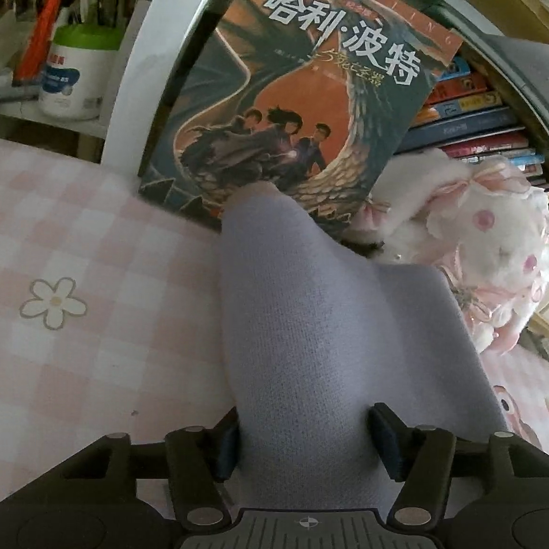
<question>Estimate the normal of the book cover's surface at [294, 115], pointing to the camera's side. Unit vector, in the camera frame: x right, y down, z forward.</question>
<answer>(-0.11, 0.35, -0.93)</answer>
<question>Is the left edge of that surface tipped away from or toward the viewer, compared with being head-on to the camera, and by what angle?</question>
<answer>Away by 4°</answer>
